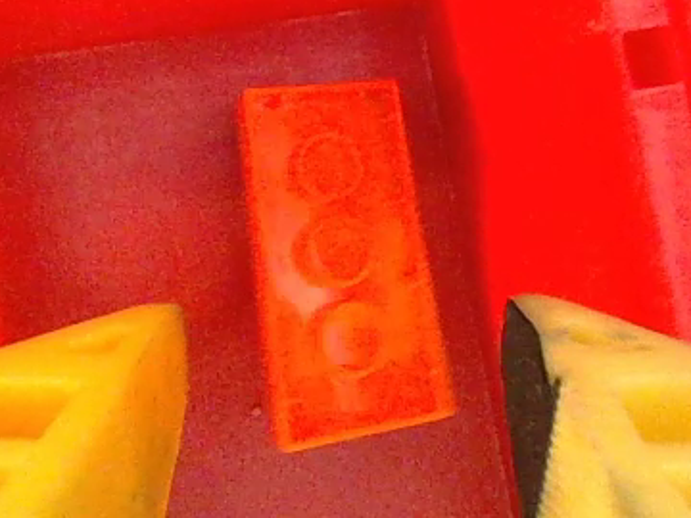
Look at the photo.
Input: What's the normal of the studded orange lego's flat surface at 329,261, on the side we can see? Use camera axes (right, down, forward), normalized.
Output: (0.19, 0.08, -0.98)
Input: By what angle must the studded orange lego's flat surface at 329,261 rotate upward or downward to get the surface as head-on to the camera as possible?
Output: turn it up by 5°
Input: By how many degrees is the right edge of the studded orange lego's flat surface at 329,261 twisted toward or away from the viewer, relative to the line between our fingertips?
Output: away by 11°
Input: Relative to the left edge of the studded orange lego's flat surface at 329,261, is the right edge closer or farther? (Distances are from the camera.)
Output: farther
